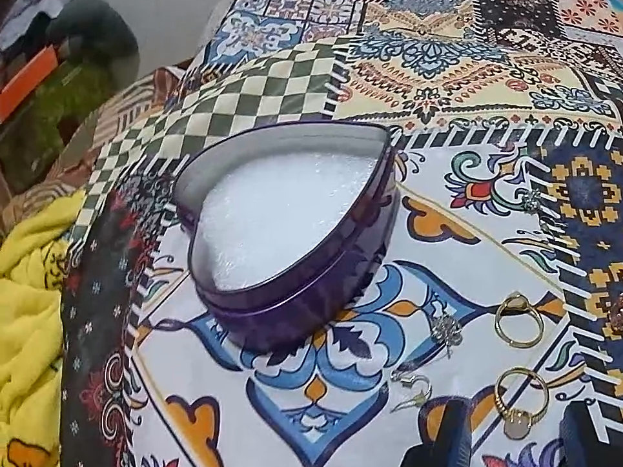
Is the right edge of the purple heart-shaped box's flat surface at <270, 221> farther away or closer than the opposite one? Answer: closer
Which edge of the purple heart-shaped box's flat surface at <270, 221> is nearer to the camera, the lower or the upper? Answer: the lower edge
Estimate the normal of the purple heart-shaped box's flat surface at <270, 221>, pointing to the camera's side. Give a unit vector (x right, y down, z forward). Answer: [-0.23, -0.70, -0.67]
